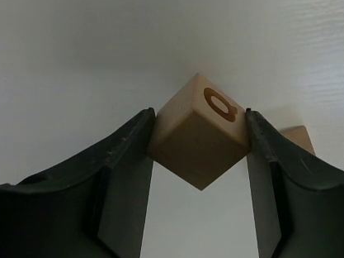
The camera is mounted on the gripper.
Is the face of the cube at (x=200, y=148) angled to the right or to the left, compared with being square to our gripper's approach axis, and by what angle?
3° left
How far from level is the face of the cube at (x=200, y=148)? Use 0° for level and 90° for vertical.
7°
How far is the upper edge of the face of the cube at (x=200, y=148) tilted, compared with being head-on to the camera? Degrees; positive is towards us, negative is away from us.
43
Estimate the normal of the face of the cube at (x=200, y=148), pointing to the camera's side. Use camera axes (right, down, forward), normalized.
x=-0.15, y=0.64, z=-0.75
